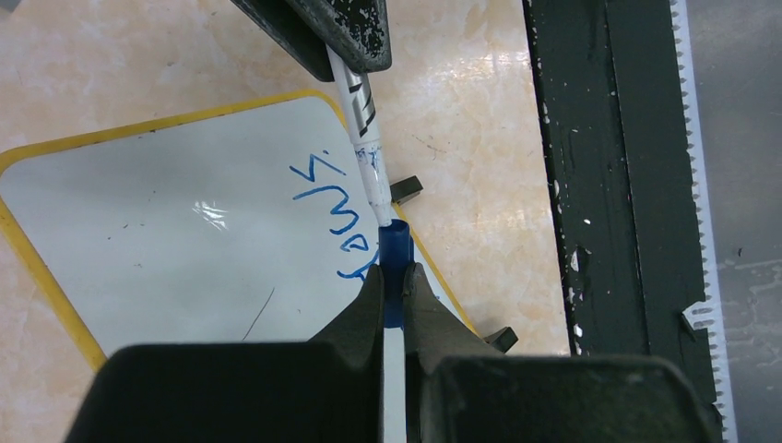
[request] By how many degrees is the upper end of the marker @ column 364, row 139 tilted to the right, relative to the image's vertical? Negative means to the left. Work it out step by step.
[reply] Ends: upper column 340, row 45; lower column 387, row 225
Result: -15
